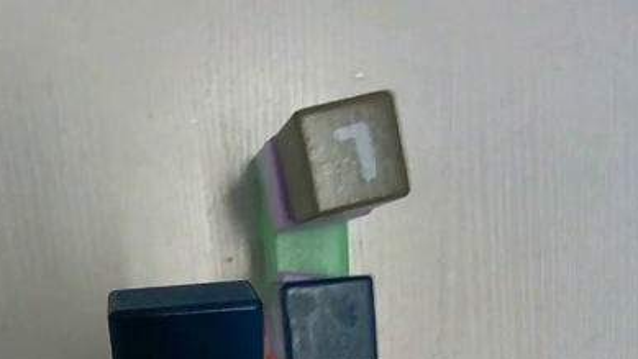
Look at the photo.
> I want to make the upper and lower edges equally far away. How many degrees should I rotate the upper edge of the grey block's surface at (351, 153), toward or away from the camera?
Turn it toward the camera by 11 deg
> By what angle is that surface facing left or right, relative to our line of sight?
Right by 16 deg
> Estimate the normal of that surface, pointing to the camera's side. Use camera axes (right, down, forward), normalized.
x=0.22, y=-0.15, z=-0.96
